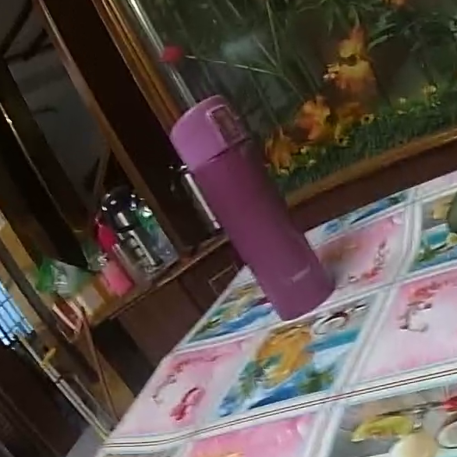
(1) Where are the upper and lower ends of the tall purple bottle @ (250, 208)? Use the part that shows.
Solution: (195, 105) and (308, 312)
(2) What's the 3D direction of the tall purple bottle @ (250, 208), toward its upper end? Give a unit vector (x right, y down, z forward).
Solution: (-0.51, -0.85, -0.13)
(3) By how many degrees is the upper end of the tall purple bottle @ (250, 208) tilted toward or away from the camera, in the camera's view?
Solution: toward by 7°
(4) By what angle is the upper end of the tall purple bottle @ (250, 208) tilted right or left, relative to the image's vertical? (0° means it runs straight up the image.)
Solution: left by 29°
